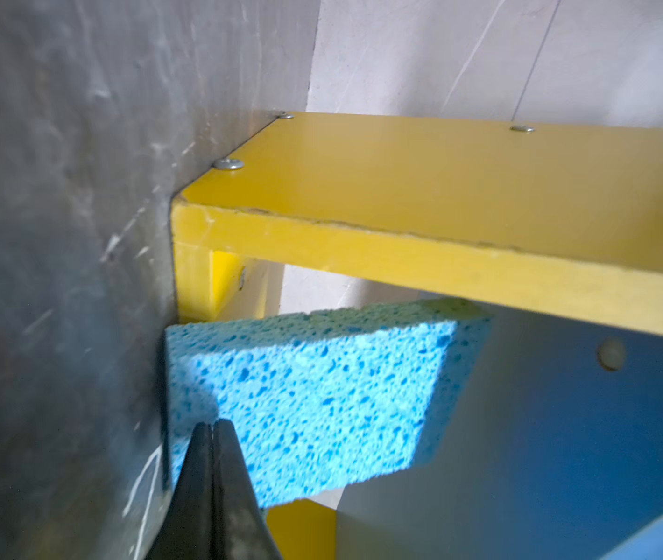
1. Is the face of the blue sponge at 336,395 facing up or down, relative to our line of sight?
Down
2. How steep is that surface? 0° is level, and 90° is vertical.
56 degrees
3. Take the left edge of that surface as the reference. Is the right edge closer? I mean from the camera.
No
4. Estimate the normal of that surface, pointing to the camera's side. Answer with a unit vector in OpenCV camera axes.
x=0.54, y=0.37, z=-0.75
